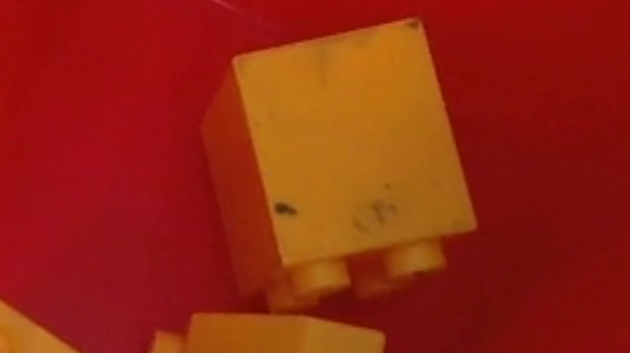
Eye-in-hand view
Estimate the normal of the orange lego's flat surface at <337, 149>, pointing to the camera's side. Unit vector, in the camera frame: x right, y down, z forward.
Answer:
[0.27, -0.31, -0.91]
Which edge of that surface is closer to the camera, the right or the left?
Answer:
Left.
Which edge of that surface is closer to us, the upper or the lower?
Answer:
Lower.
